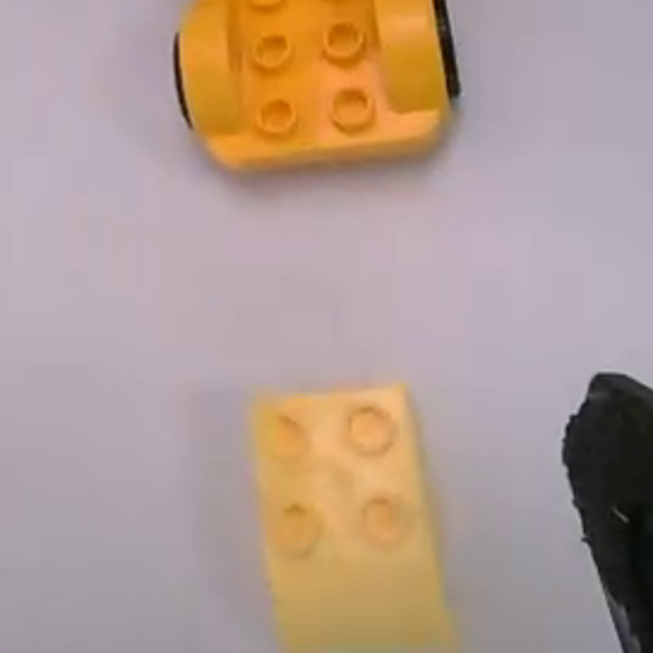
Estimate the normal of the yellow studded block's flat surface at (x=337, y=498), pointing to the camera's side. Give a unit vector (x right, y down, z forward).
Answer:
(-0.11, -0.13, -0.99)
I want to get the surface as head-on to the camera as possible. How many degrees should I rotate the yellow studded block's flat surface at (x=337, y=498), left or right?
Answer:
turn it 6 degrees right
